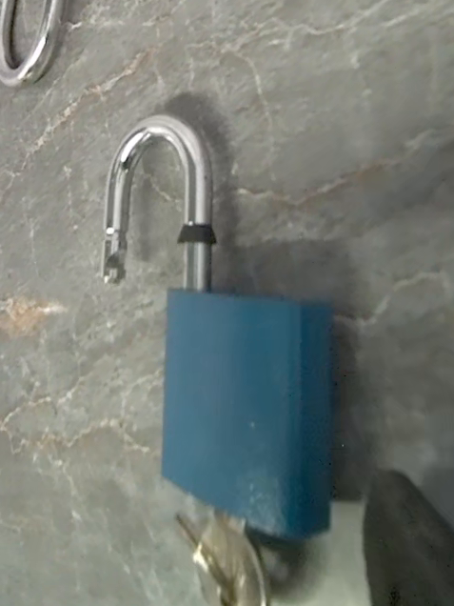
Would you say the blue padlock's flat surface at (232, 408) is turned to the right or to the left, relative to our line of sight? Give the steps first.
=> Normal (right, down, forward): (-0.69, 0.00, -0.72)
Result: left
